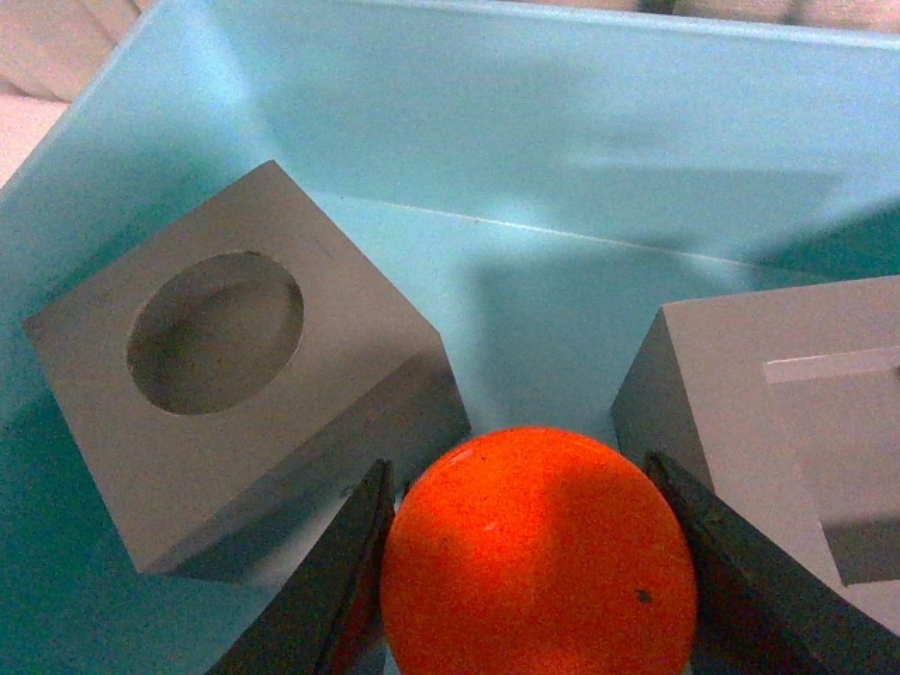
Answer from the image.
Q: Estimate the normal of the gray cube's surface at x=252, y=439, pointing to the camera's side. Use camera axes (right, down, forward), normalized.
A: (-0.13, -0.44, -0.89)
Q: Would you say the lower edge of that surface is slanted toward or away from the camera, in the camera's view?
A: toward the camera
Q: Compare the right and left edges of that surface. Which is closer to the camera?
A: the right edge
